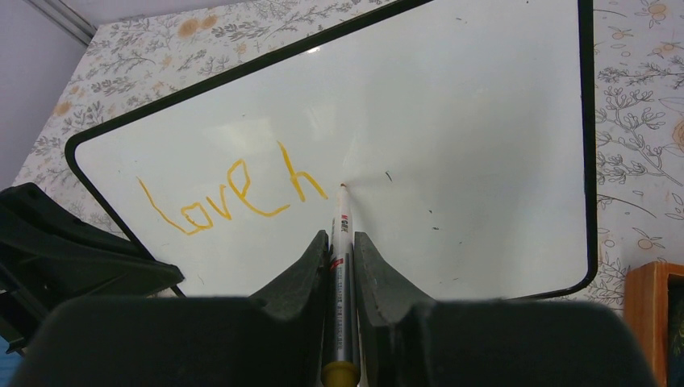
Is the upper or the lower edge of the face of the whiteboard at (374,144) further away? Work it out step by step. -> Normal (right, down, forward): x=-0.10, y=0.50, z=-0.86
Result: lower
